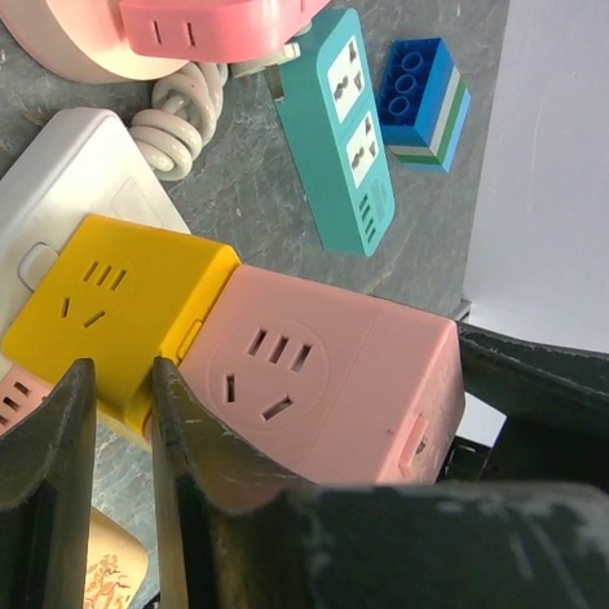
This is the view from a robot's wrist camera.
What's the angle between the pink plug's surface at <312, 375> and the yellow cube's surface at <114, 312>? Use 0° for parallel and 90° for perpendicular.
5 degrees
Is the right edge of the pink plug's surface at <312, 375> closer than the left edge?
Yes
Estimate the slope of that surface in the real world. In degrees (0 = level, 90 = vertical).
83 degrees
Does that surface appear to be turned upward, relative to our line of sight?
Yes
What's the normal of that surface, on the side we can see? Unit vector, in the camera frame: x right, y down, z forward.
x=-0.19, y=-0.43, z=-0.88
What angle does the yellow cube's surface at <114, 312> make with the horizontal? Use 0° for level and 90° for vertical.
88 degrees
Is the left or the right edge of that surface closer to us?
Right
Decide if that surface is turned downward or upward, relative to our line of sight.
Up
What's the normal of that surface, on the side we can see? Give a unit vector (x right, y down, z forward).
x=-0.27, y=-0.45, z=-0.85
